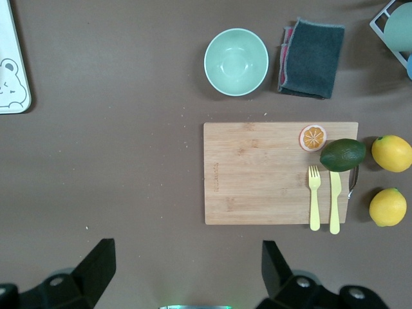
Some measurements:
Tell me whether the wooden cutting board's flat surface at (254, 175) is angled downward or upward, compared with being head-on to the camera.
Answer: downward
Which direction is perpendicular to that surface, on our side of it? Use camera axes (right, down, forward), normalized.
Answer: [-0.03, 0.23, -0.97]
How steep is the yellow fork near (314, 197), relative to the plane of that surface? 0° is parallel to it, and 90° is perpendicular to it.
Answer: 3 deg
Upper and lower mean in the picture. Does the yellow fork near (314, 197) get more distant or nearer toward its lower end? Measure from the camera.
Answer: more distant
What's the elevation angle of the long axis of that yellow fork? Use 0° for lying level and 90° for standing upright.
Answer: 3 deg
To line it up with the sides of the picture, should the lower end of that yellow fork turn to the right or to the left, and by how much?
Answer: turn it to the left by 1 deg
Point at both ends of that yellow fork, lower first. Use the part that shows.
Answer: (314, 230) and (314, 165)
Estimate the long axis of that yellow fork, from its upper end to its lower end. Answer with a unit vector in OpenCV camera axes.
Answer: [0.14, 0.95, 0.28]
